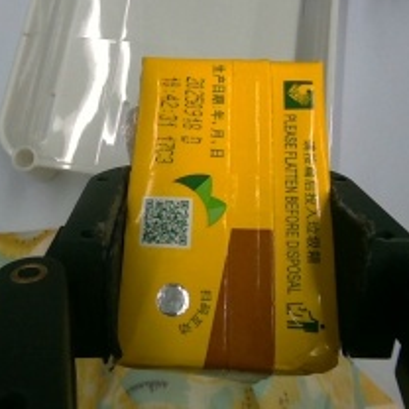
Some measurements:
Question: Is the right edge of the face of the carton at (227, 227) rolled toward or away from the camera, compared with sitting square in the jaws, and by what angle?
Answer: Toward the camera by 1 deg.

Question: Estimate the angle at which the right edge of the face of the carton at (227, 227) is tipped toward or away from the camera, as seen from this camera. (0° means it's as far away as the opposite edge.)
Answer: Away from the camera by 5 deg.

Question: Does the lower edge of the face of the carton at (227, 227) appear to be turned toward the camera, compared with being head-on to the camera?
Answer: Yes.

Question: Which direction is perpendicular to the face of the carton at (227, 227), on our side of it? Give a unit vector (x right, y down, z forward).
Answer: (0.03, -0.28, -0.96)

